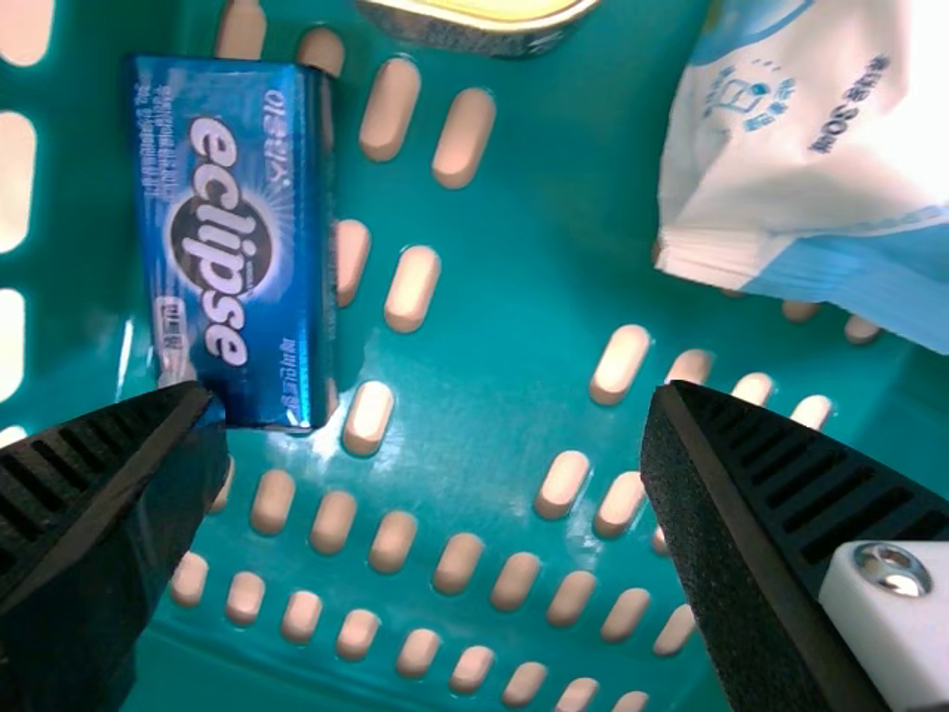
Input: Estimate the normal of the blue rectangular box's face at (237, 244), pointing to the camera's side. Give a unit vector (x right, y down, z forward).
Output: x=-0.03, y=0.30, z=-0.95
